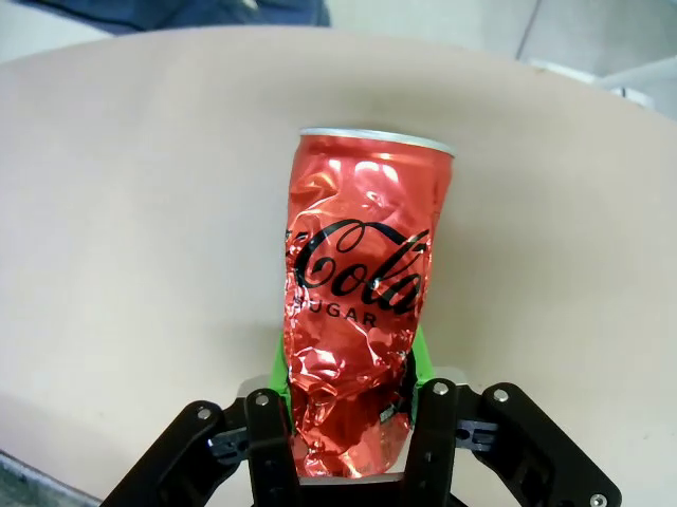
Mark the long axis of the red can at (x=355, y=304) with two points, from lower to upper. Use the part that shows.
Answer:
(x=340, y=478) and (x=367, y=130)
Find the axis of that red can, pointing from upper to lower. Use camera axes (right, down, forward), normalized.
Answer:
[-0.06, 0.98, 0.17]
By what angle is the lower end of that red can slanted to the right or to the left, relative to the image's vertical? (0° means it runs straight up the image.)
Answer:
4° to the left
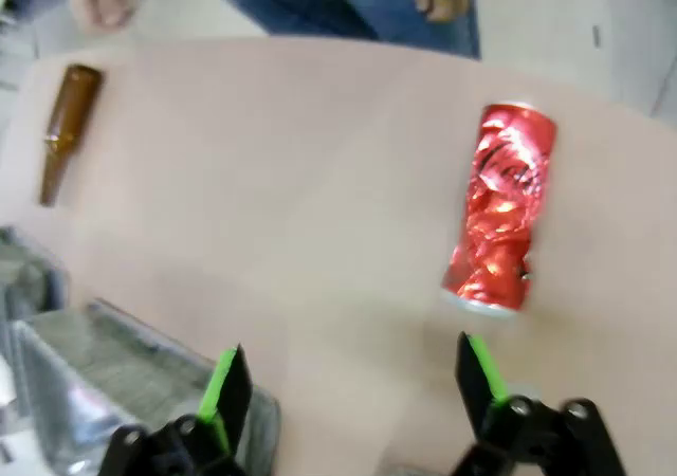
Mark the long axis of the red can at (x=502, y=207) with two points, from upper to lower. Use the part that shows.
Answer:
(x=519, y=103) and (x=478, y=310)
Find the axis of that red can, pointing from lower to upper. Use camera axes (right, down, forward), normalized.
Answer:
[0.20, -0.98, -0.06]
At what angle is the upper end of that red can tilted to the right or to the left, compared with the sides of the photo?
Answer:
11° to the right
